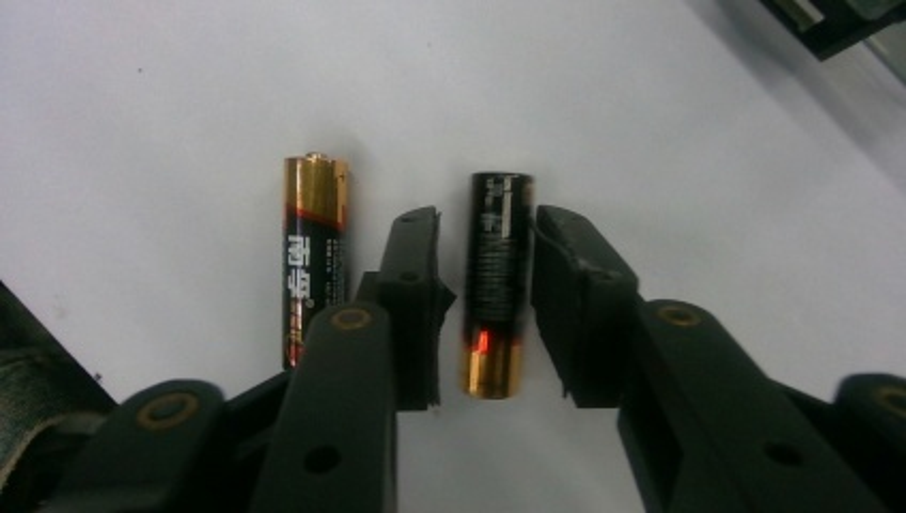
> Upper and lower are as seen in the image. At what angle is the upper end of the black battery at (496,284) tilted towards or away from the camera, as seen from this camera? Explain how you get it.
Ends: upper (504,172); lower (489,397)
Axis, lower to upper (right, down, forward): x=0.06, y=-1.00, z=-0.07
Result: 8° towards
